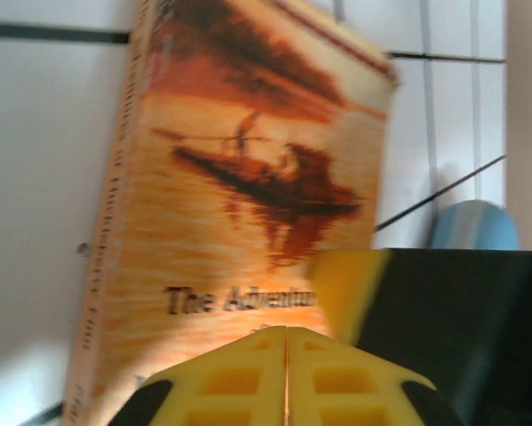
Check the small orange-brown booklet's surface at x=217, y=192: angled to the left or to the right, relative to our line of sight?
to the right
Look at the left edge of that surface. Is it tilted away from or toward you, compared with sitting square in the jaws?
toward me
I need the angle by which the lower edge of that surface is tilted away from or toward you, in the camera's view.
away from me by 2°
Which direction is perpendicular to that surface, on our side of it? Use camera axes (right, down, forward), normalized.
x=0.60, y=0.07, z=-0.80
